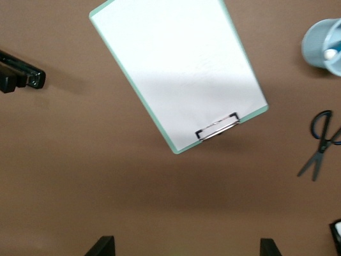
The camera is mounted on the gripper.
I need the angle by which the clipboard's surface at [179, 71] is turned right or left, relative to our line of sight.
left by 6 degrees

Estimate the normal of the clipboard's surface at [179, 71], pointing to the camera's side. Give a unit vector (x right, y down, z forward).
(-0.14, 0.30, -0.94)

